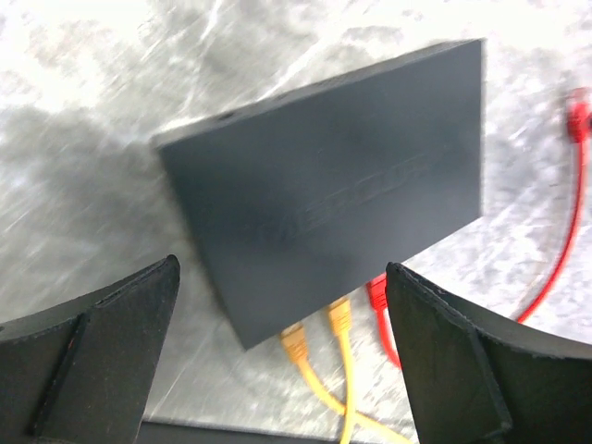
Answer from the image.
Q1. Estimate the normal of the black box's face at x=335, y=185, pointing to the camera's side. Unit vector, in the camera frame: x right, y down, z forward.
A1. x=0.47, y=0.32, z=-0.83

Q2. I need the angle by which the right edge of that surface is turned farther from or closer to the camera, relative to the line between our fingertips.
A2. farther by 28°

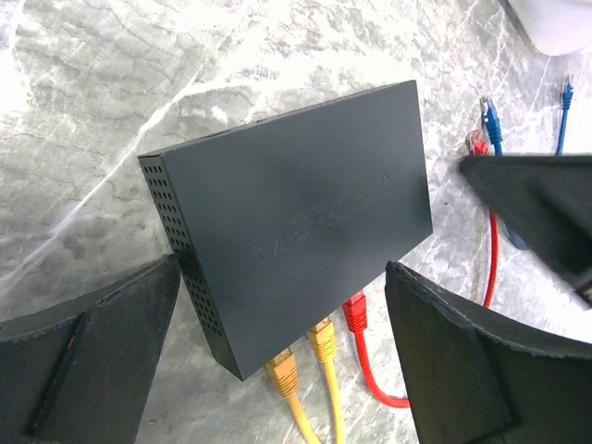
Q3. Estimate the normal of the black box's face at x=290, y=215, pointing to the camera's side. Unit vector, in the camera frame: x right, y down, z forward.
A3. x=0.64, y=0.10, z=-0.76

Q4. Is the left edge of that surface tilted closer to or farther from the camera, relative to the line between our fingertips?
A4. closer

